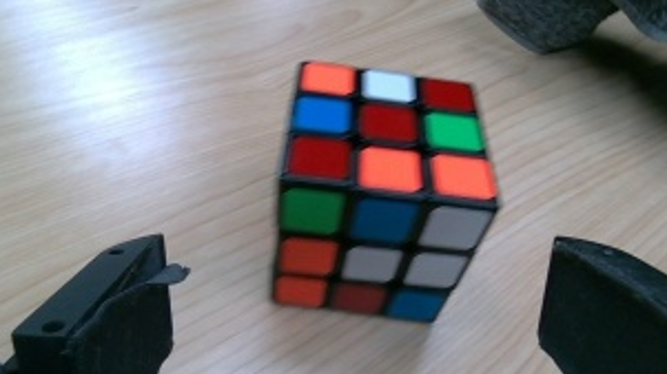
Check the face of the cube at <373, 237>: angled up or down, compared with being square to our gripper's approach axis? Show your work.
Normal (right, down, forward): (-0.04, 0.67, -0.74)
Fingers: (-0.05, -0.17, 0.98)
Result: down

